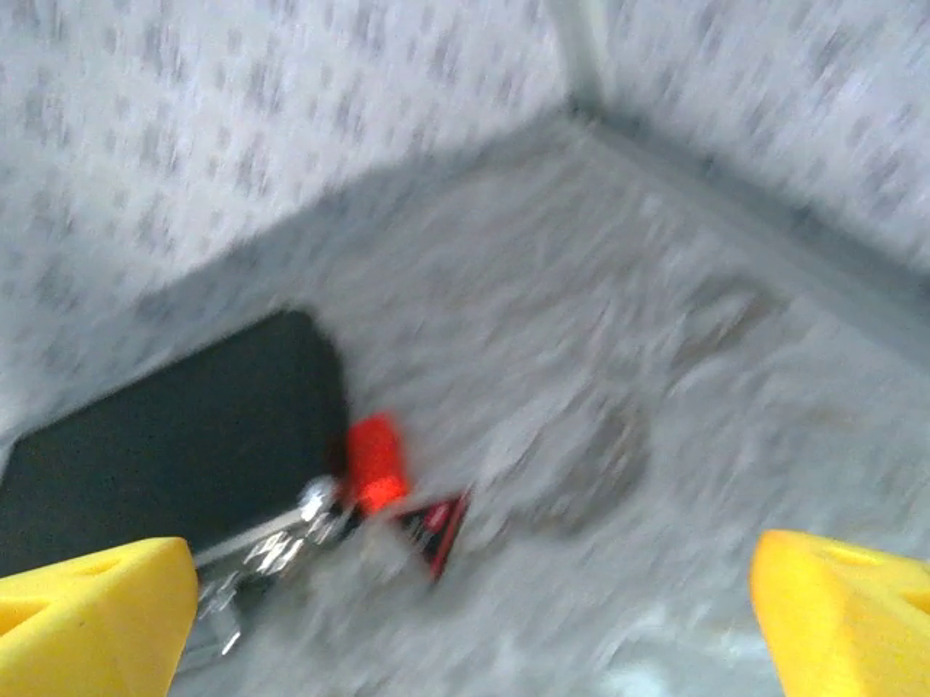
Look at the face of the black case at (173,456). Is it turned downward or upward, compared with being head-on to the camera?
up

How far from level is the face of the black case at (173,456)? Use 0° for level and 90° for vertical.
1°

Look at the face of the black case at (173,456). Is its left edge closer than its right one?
no

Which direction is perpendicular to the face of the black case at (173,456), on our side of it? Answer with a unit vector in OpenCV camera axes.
x=-0.33, y=-0.60, z=-0.73

